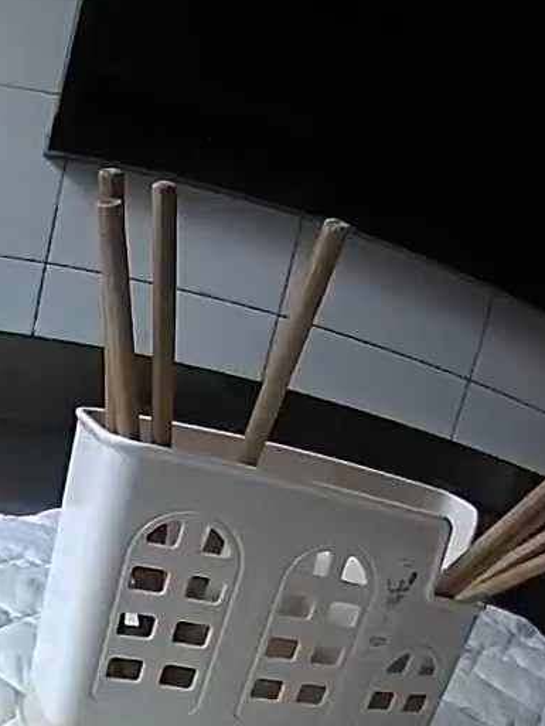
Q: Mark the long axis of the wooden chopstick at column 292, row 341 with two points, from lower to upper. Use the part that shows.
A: column 244, row 463 and column 339, row 220
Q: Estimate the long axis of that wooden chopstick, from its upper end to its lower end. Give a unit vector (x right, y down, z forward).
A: (-0.34, 0.86, 0.38)
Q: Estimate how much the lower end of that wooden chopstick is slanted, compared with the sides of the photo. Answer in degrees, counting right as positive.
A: -21
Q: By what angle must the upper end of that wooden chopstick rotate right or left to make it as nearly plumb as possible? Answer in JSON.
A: {"turn": "left", "degrees": 7}
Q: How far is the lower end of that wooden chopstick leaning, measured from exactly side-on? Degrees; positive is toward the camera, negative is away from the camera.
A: -21
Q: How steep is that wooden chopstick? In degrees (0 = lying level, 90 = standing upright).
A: 69 degrees
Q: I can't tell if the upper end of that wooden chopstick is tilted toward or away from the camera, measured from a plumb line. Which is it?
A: toward
